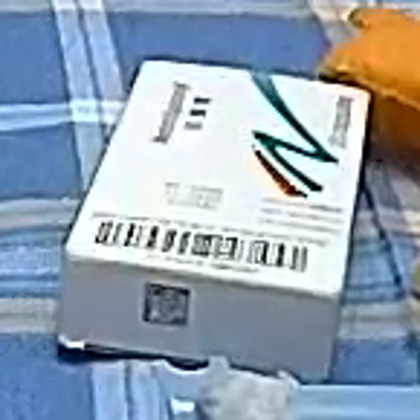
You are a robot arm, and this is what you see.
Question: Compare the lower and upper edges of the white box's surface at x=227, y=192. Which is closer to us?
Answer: The lower edge.

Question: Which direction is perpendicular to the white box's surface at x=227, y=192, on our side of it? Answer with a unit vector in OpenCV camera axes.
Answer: (0.08, -0.88, -0.47)

